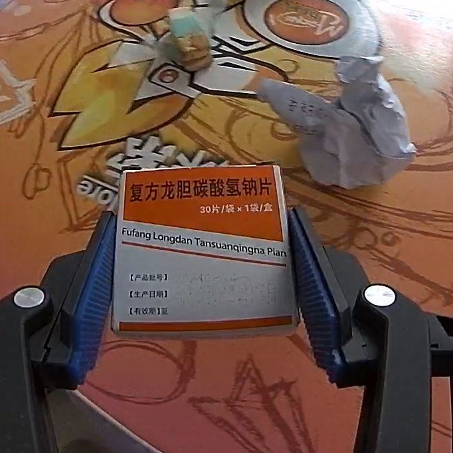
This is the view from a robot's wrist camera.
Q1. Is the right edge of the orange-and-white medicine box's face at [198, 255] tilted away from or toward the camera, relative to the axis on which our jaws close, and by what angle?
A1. toward the camera by 2°

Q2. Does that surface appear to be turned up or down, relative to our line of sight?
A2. up

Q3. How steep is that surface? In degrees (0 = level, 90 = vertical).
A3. 8°

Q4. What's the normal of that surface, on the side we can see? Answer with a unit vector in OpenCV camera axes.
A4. x=0.01, y=-0.33, z=-0.94

